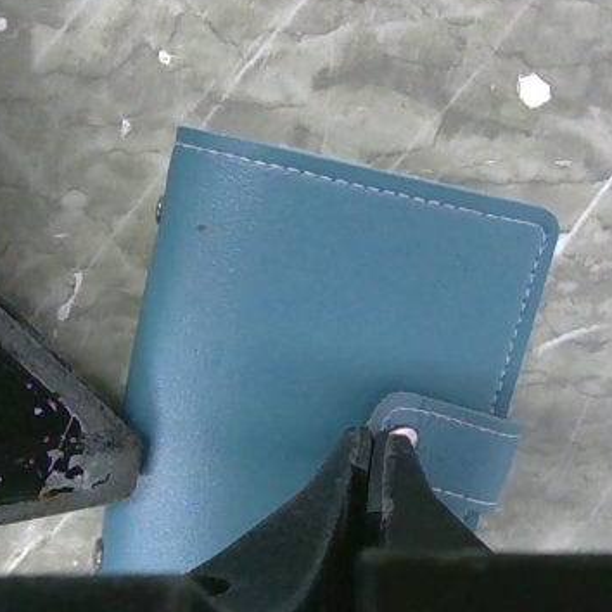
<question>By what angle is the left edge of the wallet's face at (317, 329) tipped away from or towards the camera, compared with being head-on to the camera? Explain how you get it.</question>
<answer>Normal (right, down, forward): (0.02, 0.18, -0.98)
Result: Towards the camera by 2°</answer>
